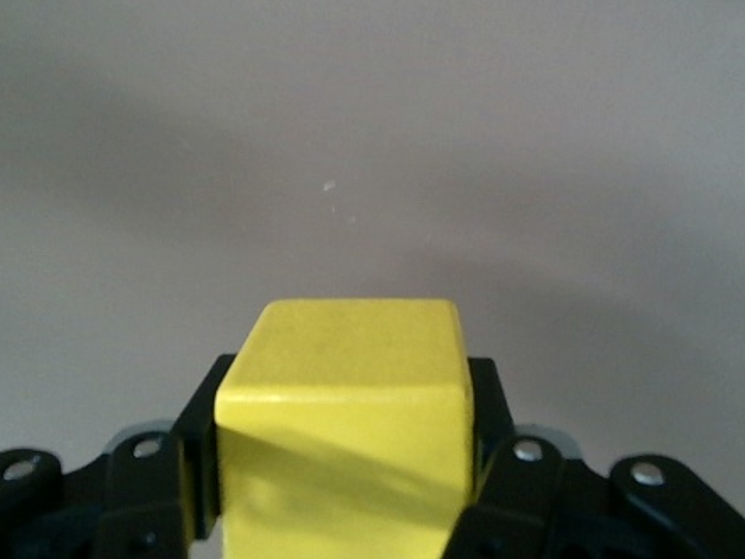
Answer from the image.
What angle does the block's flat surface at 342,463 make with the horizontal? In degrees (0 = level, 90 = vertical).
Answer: 8 deg.
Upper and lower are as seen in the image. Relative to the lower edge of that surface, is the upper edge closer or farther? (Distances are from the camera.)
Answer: Closer.
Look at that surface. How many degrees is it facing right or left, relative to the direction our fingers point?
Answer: 0 deg.
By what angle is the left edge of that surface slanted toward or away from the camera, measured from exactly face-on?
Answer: Away by 5 deg.
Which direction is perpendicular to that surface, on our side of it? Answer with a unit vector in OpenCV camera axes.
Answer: (-0.04, 0.29, -0.96)
